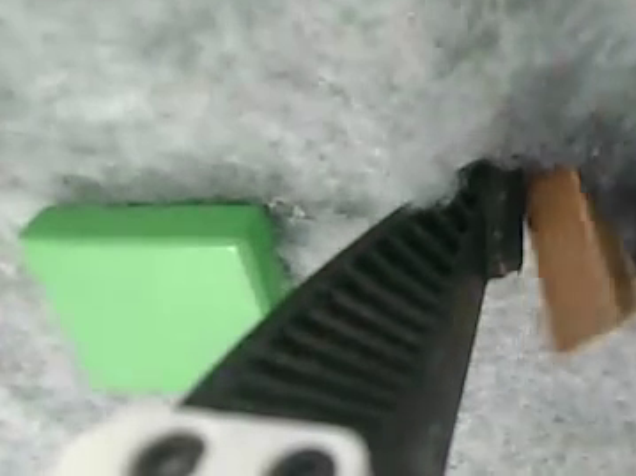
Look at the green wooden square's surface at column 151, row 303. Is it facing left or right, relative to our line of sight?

left

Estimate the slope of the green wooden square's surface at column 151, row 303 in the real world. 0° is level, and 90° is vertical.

2°

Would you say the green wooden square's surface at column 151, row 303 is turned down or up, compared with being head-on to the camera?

down

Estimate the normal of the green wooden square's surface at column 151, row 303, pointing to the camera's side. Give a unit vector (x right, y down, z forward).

x=-0.28, y=0.68, z=-0.67

